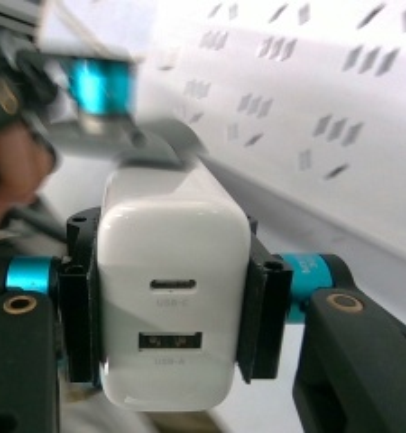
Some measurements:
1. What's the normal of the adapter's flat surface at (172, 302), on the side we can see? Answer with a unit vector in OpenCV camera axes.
[0.18, 0.31, -0.93]
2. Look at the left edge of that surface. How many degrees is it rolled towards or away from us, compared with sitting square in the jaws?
2° away from us
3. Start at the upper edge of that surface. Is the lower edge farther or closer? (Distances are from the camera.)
Farther
